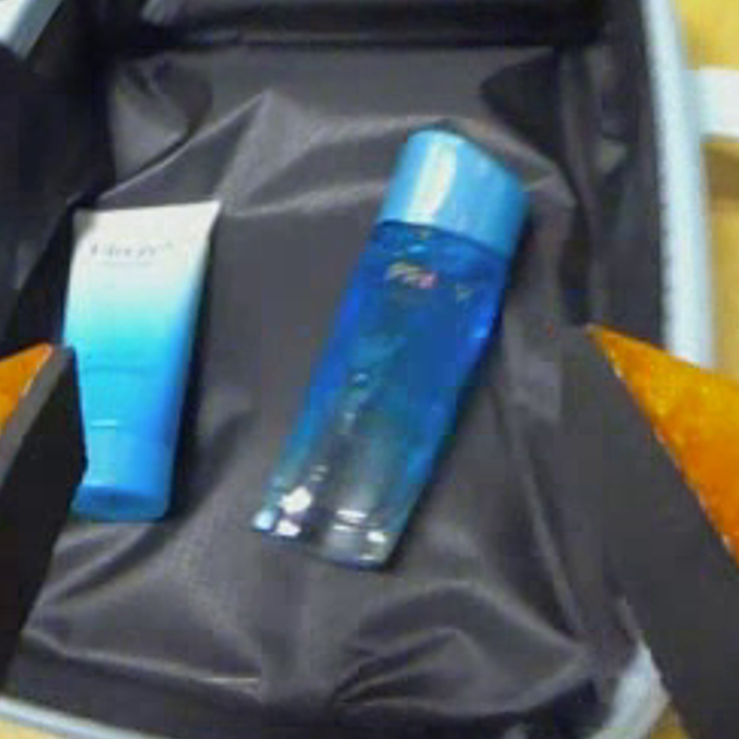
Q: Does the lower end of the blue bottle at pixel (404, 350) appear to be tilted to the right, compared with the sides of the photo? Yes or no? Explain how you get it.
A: Ends: lower (320, 558); upper (478, 138)
Result: No
